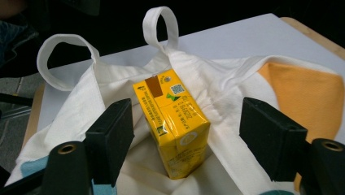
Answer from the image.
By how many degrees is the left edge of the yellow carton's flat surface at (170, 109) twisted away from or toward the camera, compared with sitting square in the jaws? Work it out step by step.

Normal (right, down, forward): x=-0.12, y=-0.59, z=-0.80
Line between the fingertips: x=1.00, y=0.01, z=0.01
Result: Away from the camera by 7°.

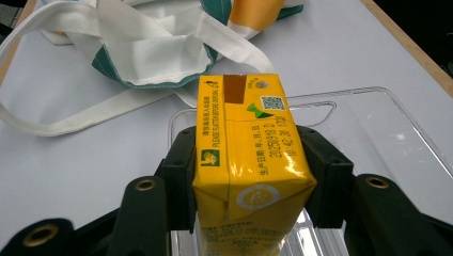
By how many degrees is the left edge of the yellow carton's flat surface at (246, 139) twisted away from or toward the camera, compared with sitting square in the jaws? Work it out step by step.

Normal (right, down, forward): x=0.01, y=-0.61, z=-0.79
Line between the fingertips: x=1.00, y=0.01, z=0.01
Result: 0°.

